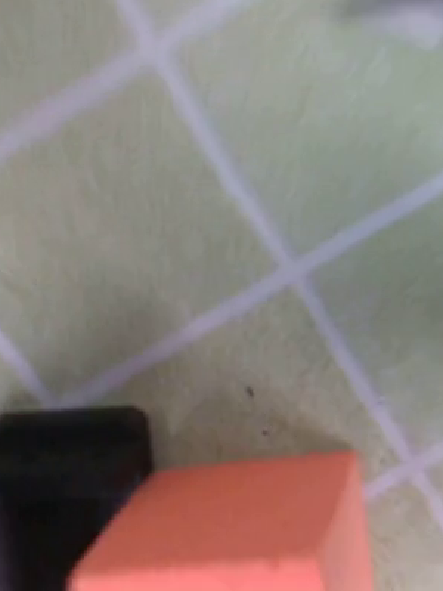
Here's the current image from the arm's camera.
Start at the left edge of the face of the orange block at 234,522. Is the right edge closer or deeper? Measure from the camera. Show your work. Normal (right, down, forward): (-0.13, -0.97, -0.22)
Result: Closer.
